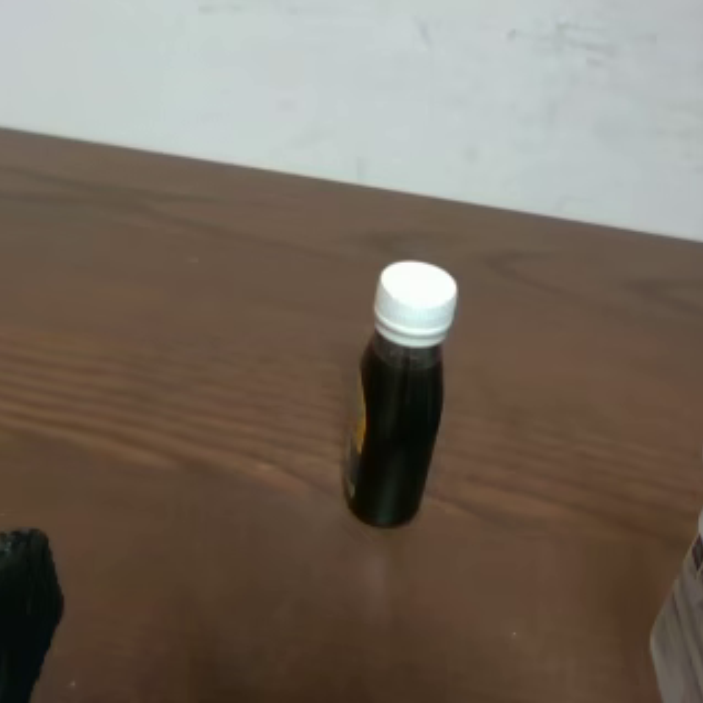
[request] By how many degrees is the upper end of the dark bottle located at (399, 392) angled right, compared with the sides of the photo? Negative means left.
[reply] 10
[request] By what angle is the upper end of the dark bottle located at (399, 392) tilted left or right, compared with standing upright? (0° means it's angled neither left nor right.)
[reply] 0 deg
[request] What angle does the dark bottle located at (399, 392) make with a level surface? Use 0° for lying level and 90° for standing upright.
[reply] 84 deg
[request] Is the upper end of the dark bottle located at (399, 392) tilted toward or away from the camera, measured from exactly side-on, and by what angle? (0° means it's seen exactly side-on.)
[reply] 34 deg toward the camera
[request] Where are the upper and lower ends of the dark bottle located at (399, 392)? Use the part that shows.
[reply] (422, 263) and (376, 525)
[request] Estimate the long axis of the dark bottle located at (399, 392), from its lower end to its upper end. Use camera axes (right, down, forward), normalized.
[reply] [0.12, -0.86, -0.50]
